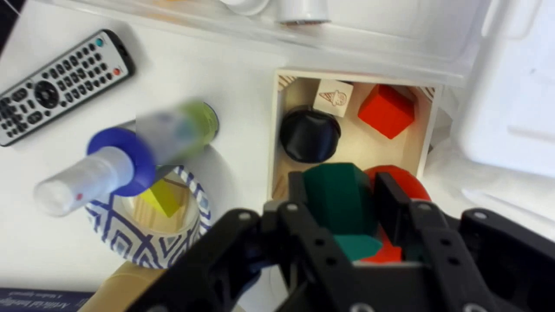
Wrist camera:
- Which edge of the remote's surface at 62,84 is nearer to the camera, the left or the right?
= The right edge
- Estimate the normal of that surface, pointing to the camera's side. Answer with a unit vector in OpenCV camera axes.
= [-0.17, 0.29, -0.94]
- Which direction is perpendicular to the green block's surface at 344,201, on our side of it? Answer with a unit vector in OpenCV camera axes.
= [-0.01, -0.59, -0.81]
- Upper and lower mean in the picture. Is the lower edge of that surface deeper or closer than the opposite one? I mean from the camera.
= Closer
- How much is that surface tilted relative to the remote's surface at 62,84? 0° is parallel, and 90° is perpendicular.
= 54 degrees
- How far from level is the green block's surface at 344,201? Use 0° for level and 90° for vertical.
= 54 degrees
